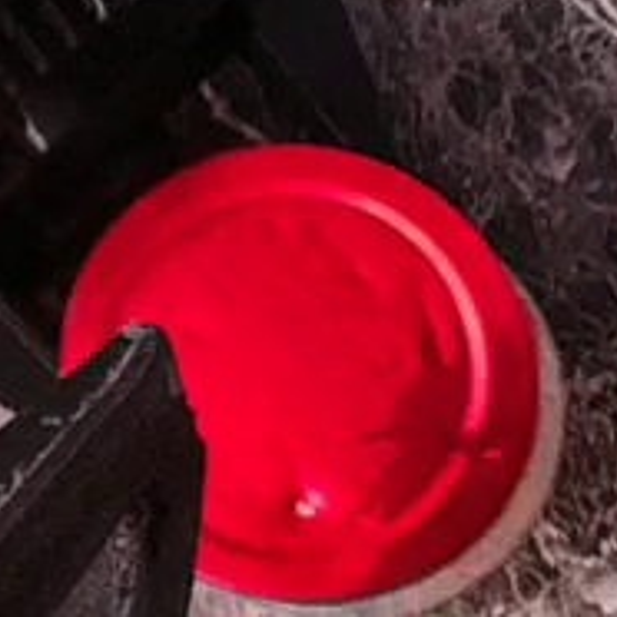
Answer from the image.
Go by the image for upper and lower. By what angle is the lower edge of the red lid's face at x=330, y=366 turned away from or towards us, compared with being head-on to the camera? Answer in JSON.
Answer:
{"direction": "towards", "degrees": 4}
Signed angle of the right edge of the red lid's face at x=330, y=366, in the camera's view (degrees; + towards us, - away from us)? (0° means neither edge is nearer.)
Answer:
3
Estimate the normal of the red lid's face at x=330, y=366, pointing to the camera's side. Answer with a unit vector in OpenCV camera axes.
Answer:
(-0.07, -0.12, -0.99)
